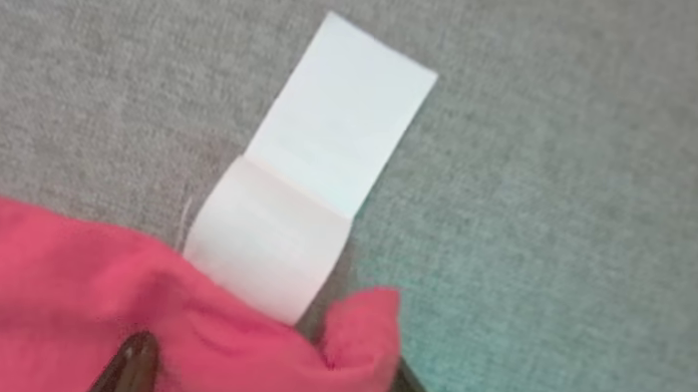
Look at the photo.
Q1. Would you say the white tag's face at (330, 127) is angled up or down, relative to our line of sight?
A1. Up

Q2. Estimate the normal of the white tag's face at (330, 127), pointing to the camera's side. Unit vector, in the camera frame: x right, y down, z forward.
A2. [0.24, -0.23, -0.94]

